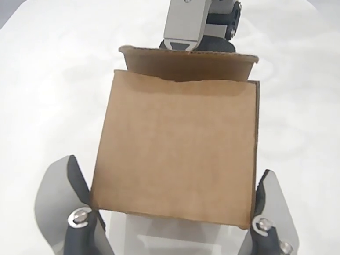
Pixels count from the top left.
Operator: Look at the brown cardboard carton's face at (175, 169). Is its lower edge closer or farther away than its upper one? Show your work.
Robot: Normal (right, down, forward): (-0.05, -0.62, -0.78)
Result: Closer
